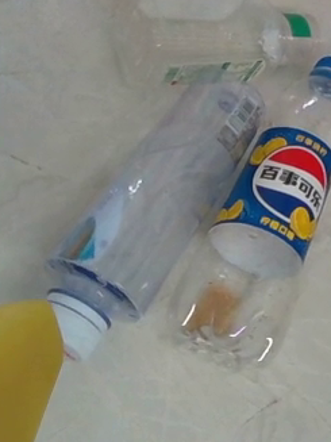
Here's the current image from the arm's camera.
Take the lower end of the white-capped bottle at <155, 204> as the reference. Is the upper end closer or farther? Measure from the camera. farther
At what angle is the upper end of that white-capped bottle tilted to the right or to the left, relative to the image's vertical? to the right by 34 degrees
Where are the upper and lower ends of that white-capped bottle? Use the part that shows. <241, 80> and <56, 349>
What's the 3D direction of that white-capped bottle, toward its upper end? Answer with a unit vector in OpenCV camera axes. (0.49, -0.78, 0.38)
